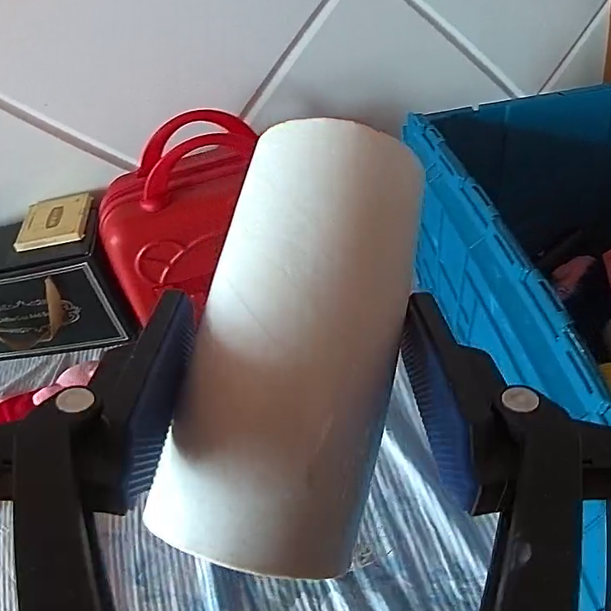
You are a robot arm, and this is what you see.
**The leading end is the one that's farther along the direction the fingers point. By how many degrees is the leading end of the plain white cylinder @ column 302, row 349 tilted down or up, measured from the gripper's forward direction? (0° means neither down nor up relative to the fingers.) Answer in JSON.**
{"direction": "up", "degrees": 44}

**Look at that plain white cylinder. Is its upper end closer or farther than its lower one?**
Farther

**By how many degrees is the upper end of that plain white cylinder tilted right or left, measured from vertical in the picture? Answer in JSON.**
{"direction": "right", "degrees": 13}

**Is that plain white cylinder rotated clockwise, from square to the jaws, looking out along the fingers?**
Yes

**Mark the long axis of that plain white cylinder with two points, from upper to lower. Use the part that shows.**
column 350, row 121 and column 247, row 571

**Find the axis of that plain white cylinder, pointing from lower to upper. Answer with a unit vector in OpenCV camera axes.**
[0.21, -0.94, 0.26]

